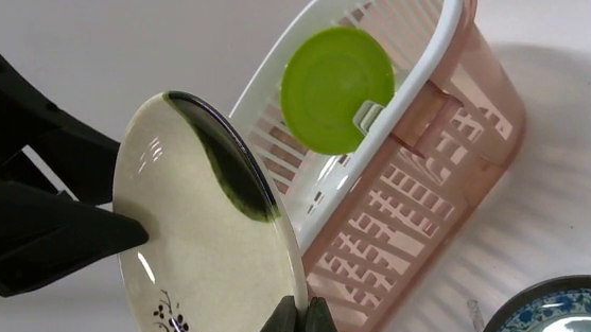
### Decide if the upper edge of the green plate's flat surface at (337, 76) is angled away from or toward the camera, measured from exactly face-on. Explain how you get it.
Normal (right, down, forward): x=0.24, y=0.39, z=-0.89
Result: toward the camera

